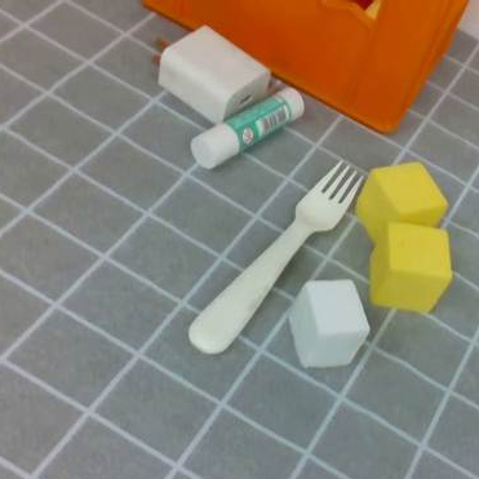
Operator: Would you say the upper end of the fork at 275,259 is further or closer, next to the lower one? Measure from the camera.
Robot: Further
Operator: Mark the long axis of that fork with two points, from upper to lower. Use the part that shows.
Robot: 354,168 and 197,348
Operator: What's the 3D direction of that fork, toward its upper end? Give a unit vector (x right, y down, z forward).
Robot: x=0.53, y=-0.56, z=0.64
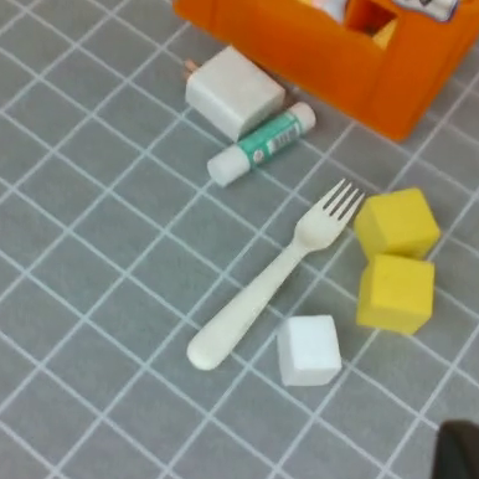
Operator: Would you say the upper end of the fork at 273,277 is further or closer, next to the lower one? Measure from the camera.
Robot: Further
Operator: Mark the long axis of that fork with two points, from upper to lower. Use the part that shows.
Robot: 355,187 and 194,365
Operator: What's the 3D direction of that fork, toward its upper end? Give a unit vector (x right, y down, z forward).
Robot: x=0.61, y=-0.64, z=0.47
